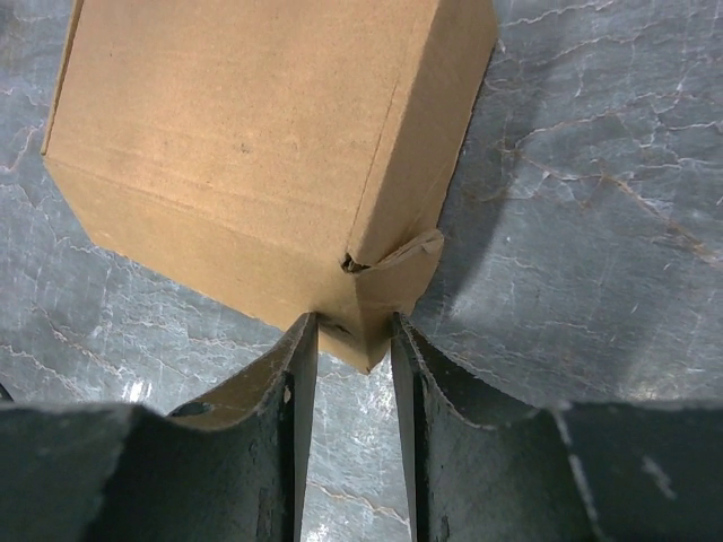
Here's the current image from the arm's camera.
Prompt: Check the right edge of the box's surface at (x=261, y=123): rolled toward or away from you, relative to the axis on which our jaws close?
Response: toward

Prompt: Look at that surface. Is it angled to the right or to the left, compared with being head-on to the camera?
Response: left

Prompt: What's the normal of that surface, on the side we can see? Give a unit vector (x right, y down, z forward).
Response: [-0.47, -0.05, -0.88]

